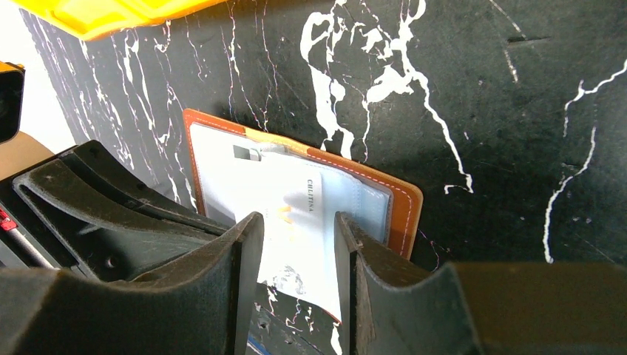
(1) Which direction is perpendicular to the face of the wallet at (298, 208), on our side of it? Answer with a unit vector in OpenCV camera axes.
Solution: (-0.62, 0.33, -0.71)
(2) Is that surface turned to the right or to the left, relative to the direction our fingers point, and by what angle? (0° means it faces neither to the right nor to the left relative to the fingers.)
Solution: 41° to the left.
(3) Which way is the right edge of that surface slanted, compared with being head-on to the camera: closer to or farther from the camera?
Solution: Closer to the camera.
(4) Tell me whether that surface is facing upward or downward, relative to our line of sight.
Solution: Downward.
